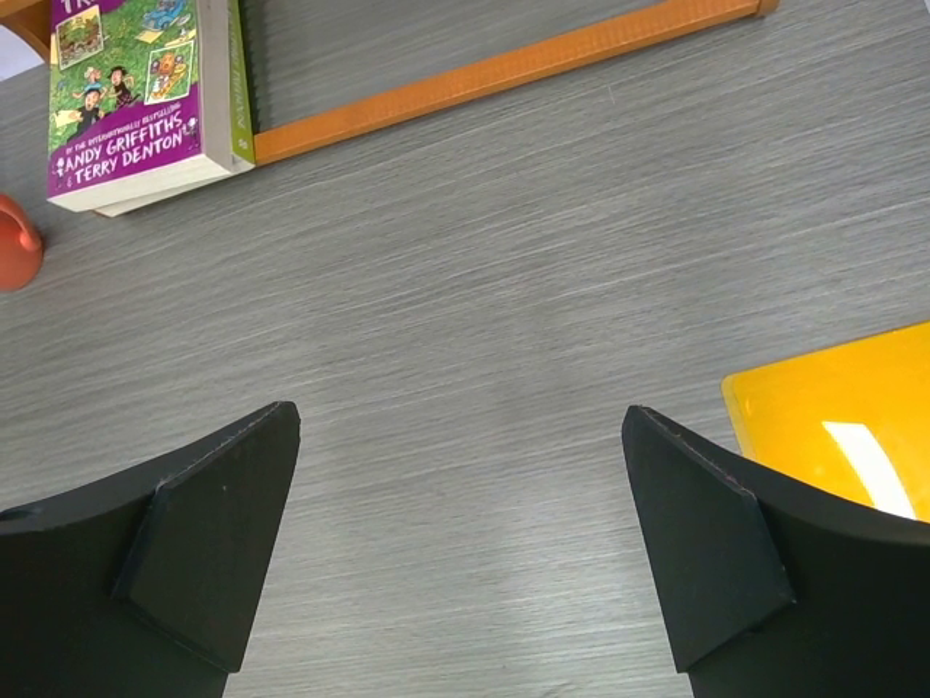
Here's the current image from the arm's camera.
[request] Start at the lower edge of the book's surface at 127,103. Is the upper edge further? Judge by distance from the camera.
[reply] yes
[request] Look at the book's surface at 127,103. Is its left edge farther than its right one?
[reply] yes
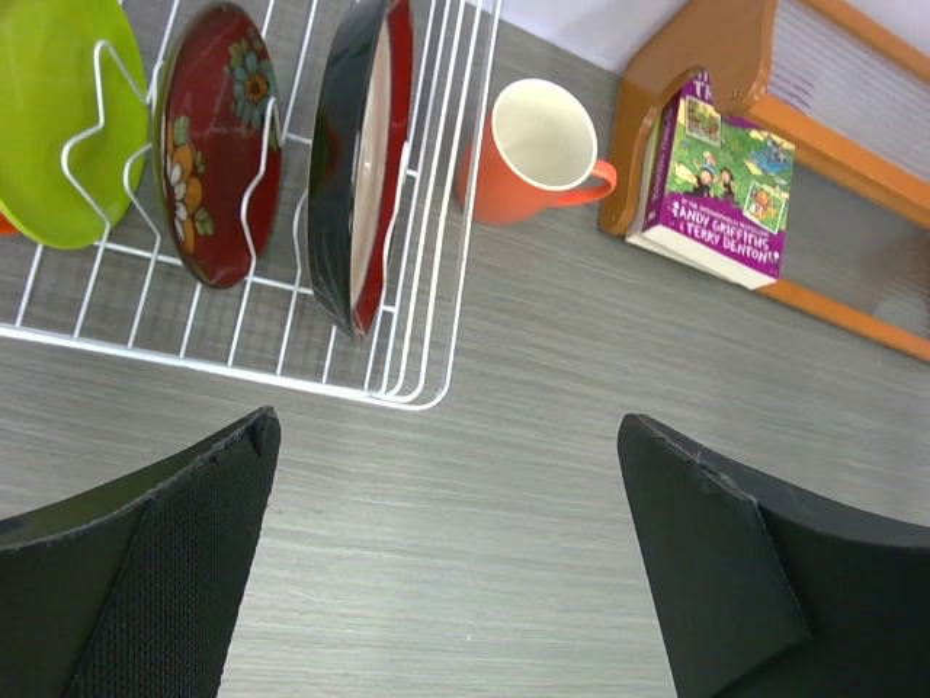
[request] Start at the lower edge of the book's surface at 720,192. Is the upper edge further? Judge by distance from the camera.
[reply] yes
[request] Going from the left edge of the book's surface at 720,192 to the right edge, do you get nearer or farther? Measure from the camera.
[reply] farther
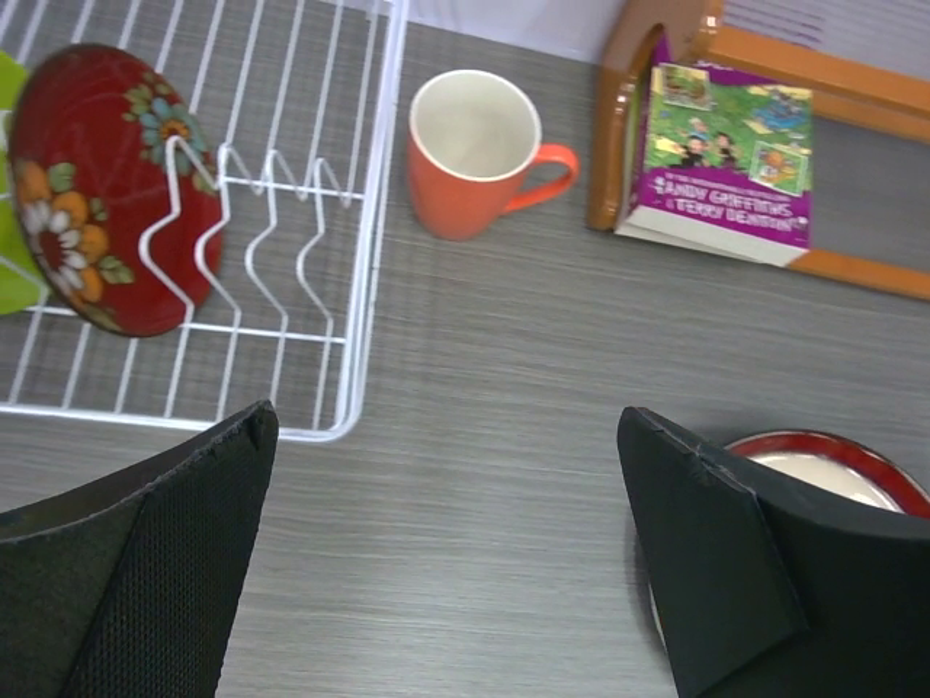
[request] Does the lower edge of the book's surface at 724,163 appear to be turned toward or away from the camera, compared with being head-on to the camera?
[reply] toward
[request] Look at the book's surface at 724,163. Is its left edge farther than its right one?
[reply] no
